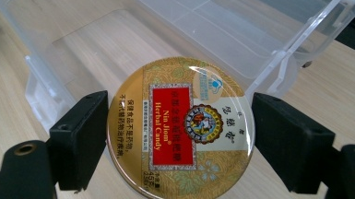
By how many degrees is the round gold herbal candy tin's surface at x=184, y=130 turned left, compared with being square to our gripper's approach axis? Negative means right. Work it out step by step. Normal (right, down, forward): x=0.03, y=-0.25, z=-0.97
Fingers: x=-0.09, y=-0.35, z=0.93
Result: 4
